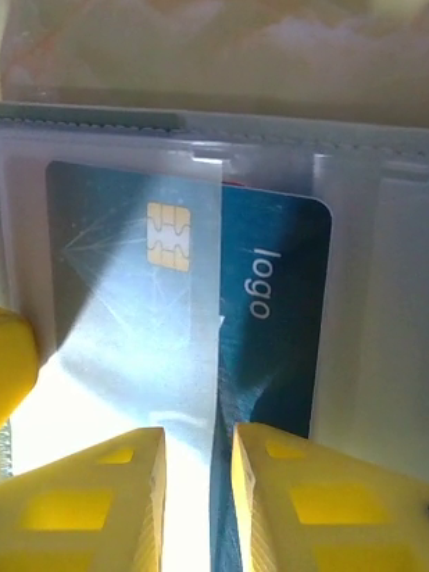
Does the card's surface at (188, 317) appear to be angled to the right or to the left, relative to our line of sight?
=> Left.
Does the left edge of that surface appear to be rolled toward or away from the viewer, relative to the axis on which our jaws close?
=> Away.
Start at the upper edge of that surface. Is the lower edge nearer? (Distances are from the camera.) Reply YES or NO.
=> NO
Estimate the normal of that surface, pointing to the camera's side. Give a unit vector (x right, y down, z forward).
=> x=-0.49, y=0.32, z=-0.81
